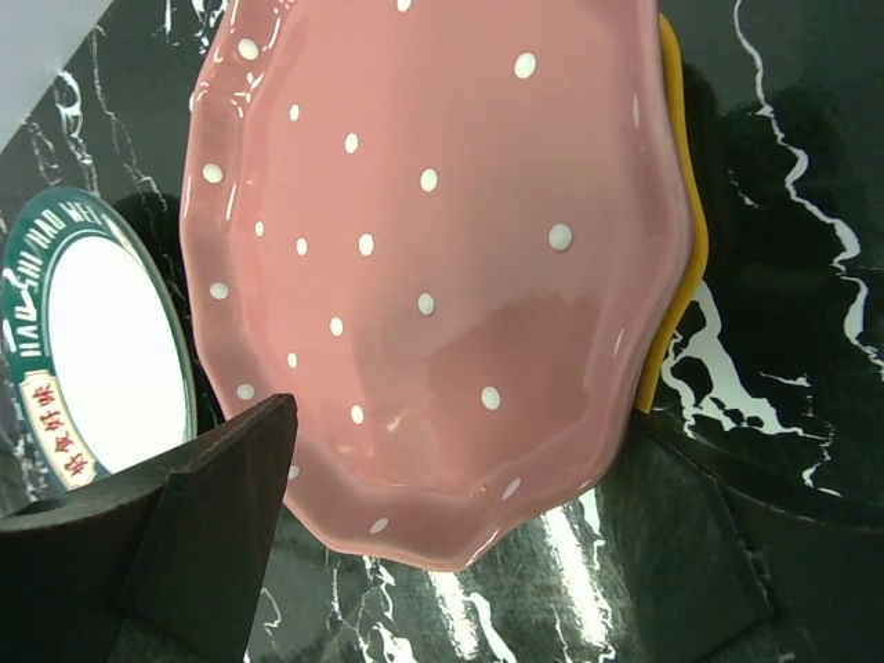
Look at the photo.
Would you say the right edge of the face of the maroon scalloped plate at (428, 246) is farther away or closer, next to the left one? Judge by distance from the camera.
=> Closer.
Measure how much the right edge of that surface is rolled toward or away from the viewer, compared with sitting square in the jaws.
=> 38° toward.
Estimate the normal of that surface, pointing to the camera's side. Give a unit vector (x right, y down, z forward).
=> (-0.63, 0.11, -0.77)
